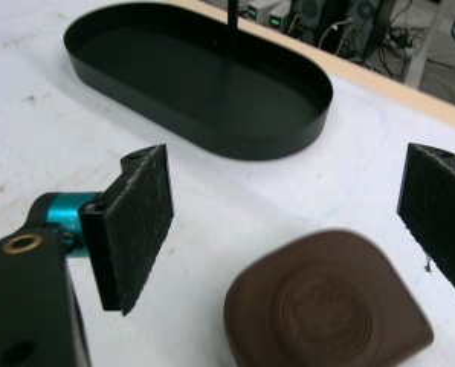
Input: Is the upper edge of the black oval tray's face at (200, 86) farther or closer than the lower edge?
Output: farther
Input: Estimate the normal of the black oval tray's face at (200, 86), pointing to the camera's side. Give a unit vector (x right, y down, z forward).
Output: [0.00, -0.63, -0.78]
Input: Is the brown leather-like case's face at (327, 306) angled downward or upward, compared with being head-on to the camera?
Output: upward
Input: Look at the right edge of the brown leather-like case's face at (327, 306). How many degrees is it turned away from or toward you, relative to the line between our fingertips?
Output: away from me by 3°
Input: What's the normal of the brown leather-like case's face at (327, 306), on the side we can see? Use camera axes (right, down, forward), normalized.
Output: [-0.01, -0.63, -0.78]
